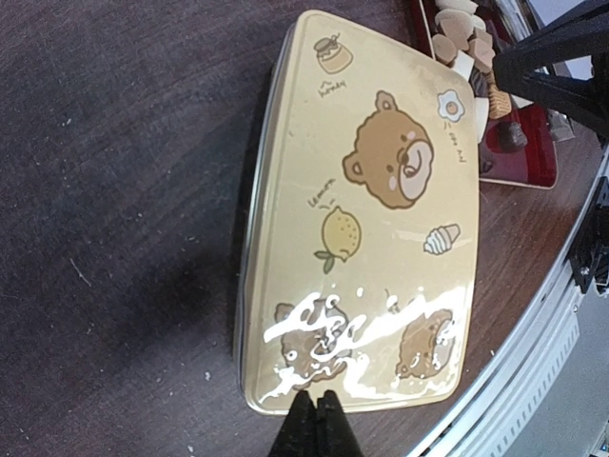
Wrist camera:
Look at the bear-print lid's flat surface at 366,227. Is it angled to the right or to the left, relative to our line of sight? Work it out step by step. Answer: Normal (right, down, forward): (0.32, -0.07, -0.94)
Result: Right
